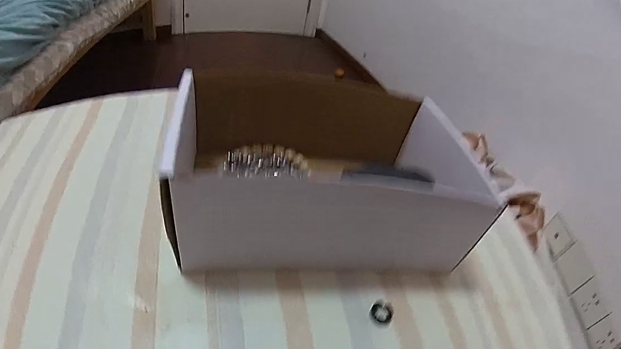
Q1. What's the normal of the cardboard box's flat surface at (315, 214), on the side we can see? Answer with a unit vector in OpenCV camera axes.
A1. (0.17, 0.64, -0.75)

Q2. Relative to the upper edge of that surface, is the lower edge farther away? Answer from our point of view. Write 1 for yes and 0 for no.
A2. 1

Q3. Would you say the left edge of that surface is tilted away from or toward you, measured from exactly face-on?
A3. Toward

